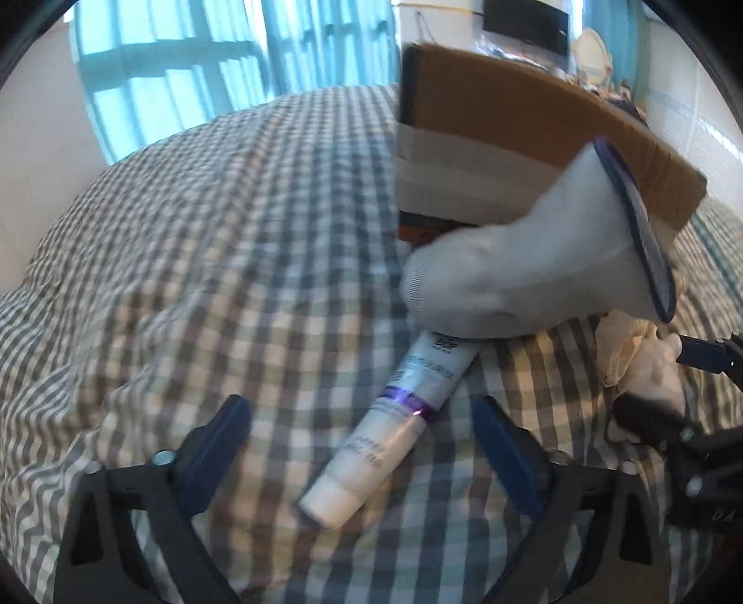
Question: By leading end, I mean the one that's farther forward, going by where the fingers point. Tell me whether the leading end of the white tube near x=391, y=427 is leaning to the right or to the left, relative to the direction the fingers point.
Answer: To the right

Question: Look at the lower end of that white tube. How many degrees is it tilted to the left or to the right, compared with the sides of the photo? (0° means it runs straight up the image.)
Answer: 37° to the left

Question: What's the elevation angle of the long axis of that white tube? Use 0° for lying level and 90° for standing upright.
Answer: 7°

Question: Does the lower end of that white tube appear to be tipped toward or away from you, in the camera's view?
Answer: Toward me

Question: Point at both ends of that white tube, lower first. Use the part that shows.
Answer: x=314, y=520 and x=459, y=326

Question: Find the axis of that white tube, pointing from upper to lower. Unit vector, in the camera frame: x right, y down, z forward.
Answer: [-0.58, 0.59, -0.57]

